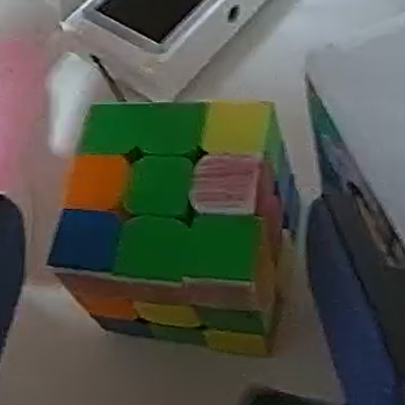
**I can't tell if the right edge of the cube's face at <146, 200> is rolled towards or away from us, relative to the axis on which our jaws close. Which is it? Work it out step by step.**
Normal (right, down, forward): x=-0.23, y=-0.47, z=-0.85
Line between the fingertips: x=1.00, y=0.00, z=0.05
Result: Towards us.

